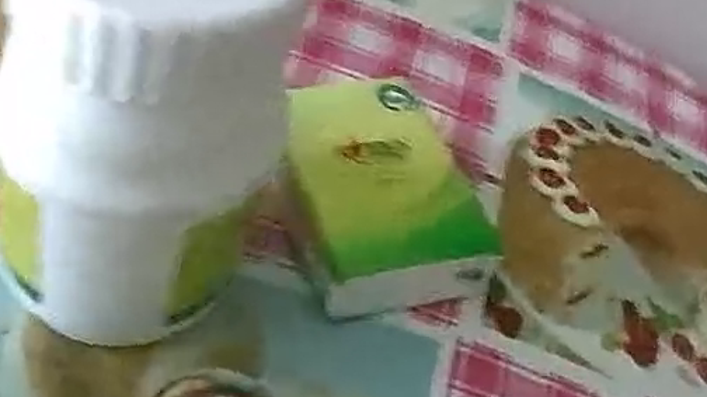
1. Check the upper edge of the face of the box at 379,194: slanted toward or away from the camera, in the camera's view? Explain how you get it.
Normal (right, down, forward): x=0.24, y=-0.58, z=-0.78
Result: Away from the camera
